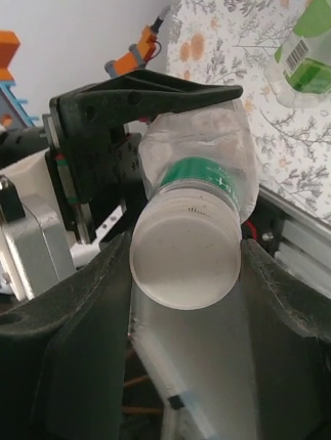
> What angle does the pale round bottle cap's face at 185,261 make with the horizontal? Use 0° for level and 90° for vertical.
59 degrees.
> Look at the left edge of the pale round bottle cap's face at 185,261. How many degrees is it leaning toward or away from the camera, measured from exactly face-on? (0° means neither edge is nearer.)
Away by 3 degrees.
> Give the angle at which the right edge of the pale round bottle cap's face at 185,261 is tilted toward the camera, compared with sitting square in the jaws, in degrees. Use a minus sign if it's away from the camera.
2
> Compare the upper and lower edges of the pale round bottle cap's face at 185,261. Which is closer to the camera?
Upper.
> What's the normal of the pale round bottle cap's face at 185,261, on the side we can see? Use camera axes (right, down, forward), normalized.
[-0.10, 0.41, -0.90]
